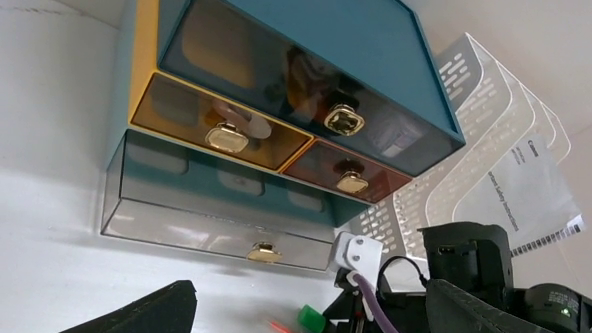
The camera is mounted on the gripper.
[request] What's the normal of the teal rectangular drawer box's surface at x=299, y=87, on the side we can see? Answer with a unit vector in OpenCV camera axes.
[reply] [0.13, 0.77, -0.62]
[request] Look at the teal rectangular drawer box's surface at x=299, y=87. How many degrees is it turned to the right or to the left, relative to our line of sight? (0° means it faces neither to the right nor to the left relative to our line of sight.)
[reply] Right by 10°
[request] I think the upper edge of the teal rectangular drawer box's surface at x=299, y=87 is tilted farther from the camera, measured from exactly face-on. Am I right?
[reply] No
